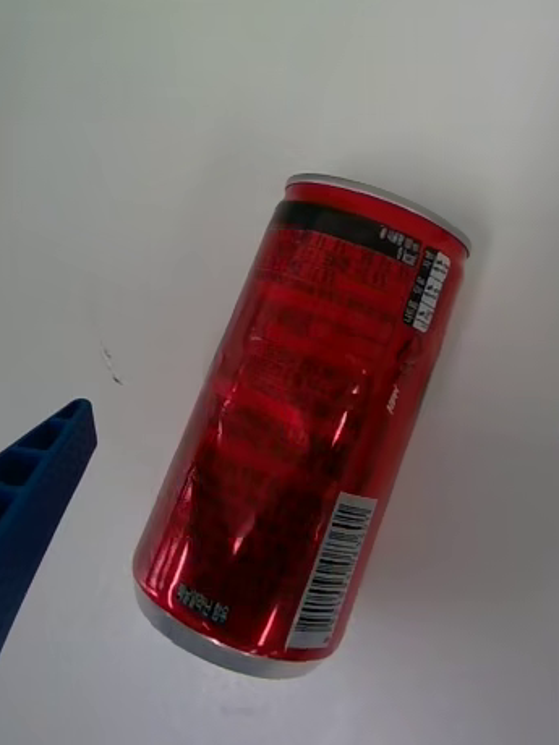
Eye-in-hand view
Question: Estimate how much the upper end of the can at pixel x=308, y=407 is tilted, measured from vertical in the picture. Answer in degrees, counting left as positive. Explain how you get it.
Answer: Ends: upper x=390, y=194; lower x=211, y=661
Result: -21

